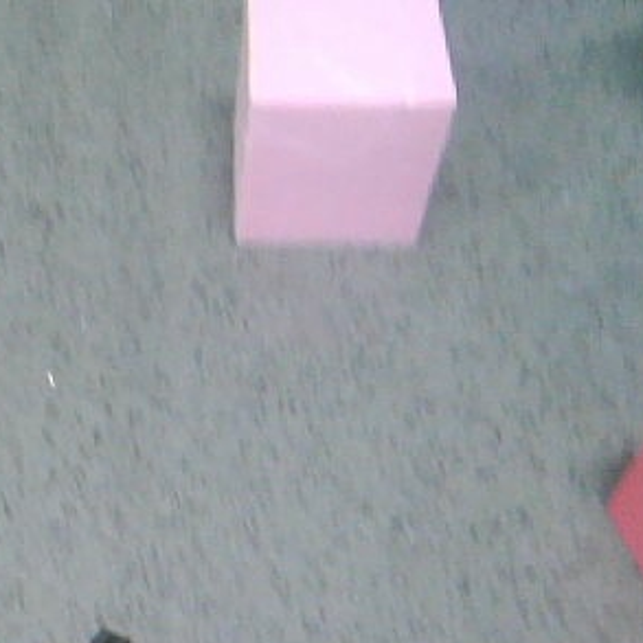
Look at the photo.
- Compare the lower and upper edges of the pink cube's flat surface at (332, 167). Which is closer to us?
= upper
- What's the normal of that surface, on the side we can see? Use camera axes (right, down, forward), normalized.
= (0.04, 0.75, -0.66)
